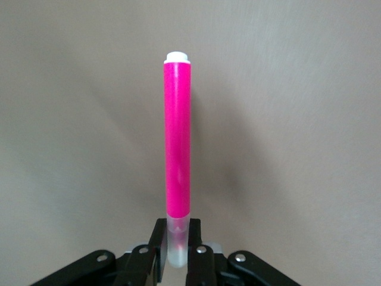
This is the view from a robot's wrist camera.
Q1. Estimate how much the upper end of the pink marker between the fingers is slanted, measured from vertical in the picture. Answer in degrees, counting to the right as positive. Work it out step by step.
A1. Ends: upper (177,52); lower (178,267)
Result: 0

